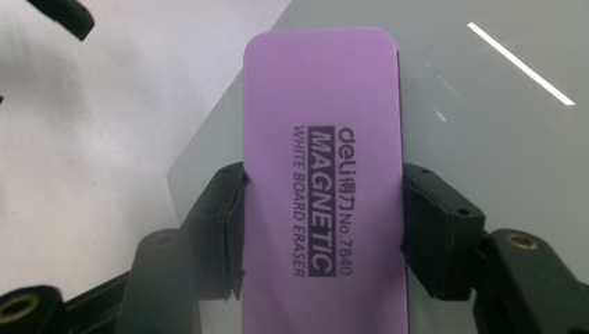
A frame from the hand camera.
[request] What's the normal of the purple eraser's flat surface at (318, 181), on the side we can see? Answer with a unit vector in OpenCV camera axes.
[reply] x=-0.10, y=-0.04, z=-0.99
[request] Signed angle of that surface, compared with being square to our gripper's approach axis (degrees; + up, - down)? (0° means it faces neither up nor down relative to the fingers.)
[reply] 20
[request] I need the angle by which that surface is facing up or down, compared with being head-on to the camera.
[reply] 0 degrees.
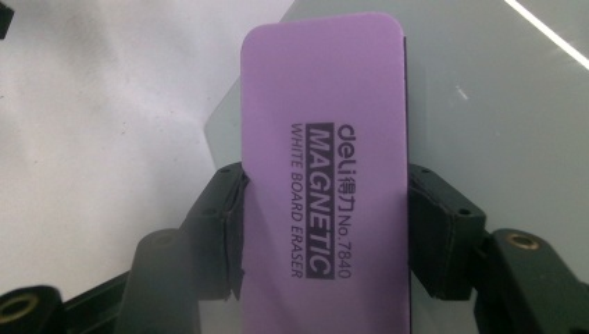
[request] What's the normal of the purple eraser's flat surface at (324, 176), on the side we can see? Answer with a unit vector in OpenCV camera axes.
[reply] x=-0.22, y=0.01, z=-0.98
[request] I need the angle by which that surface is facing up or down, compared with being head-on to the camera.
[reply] 2 degrees down.
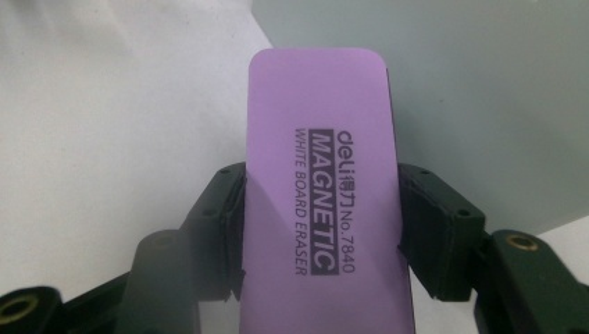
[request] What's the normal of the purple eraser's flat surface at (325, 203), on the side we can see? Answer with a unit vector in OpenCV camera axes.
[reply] x=-0.02, y=-0.25, z=-0.97
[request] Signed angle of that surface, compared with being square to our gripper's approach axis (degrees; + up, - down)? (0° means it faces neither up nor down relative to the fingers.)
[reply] 32
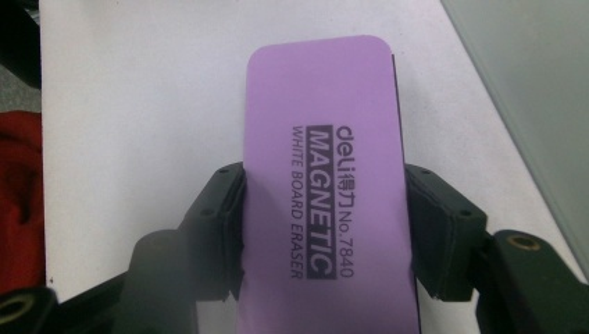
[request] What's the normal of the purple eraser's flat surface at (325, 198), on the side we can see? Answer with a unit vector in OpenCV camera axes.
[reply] x=-0.17, y=-0.25, z=-0.95
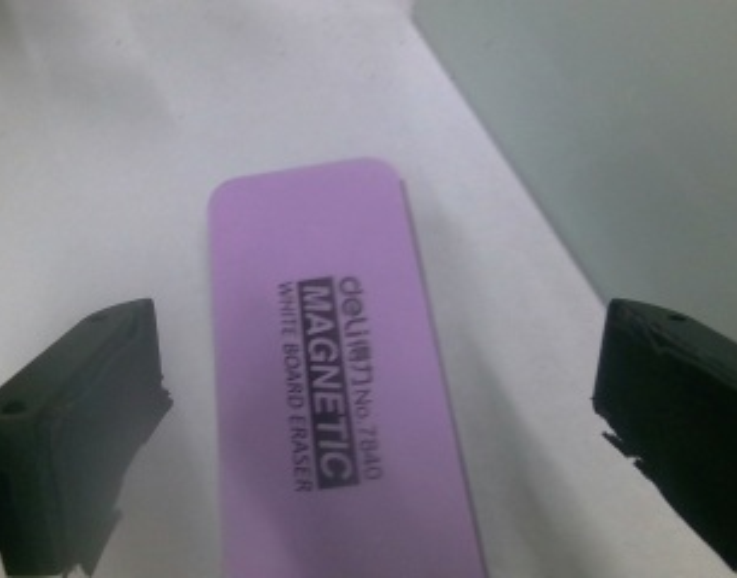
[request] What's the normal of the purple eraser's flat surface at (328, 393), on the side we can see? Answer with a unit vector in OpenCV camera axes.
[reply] x=-0.02, y=-0.39, z=-0.92
